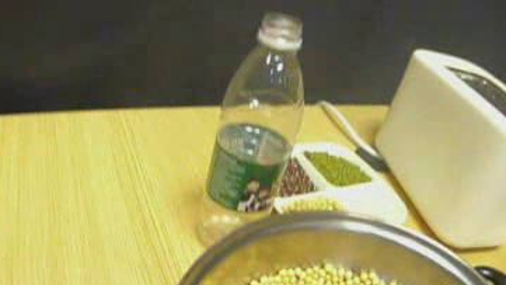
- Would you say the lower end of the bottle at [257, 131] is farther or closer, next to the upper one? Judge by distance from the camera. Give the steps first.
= Ends: lower [222, 247]; upper [284, 14]
Axis, upper to lower (right, down, forward): [-0.22, 0.90, 0.37]
Result: farther
